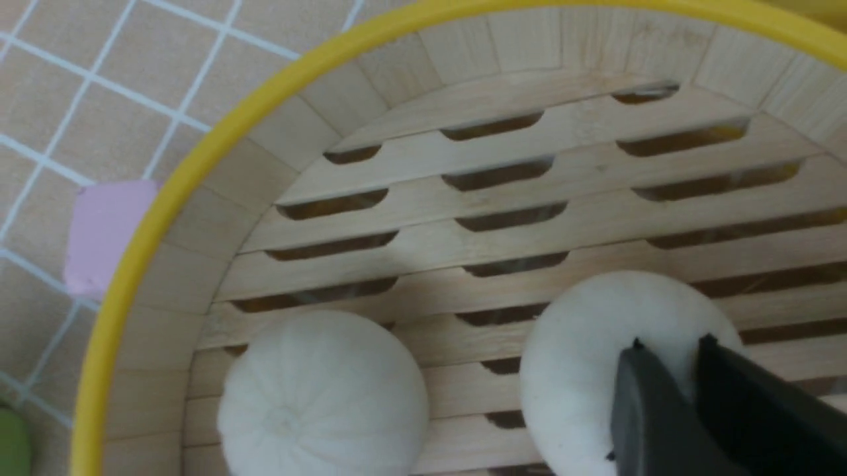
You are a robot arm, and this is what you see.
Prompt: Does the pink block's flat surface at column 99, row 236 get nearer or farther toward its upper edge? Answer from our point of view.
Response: Farther

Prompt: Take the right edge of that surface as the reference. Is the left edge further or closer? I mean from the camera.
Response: Further

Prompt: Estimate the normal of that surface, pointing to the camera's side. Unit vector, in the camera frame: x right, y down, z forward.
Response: x=-0.27, y=-0.30, z=-0.92

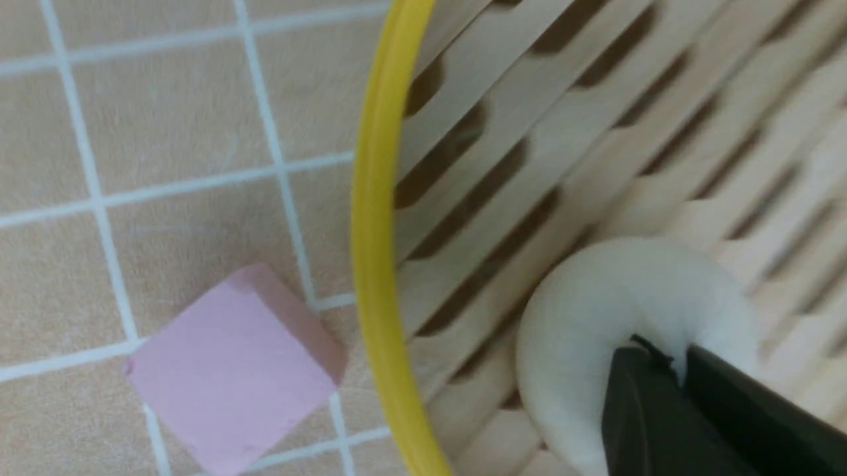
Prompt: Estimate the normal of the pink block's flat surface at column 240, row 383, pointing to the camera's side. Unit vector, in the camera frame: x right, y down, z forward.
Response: x=-0.02, y=-0.06, z=-1.00

